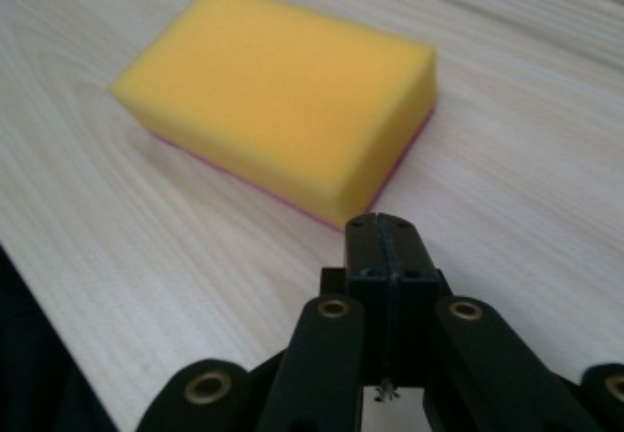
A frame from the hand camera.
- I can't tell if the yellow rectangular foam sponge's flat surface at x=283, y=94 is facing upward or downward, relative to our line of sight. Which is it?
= up
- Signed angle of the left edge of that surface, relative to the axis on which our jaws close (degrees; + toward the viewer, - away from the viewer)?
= -9
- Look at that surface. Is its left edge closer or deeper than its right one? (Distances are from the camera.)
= deeper
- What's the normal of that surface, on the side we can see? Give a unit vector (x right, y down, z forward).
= [-0.21, -0.41, -0.89]
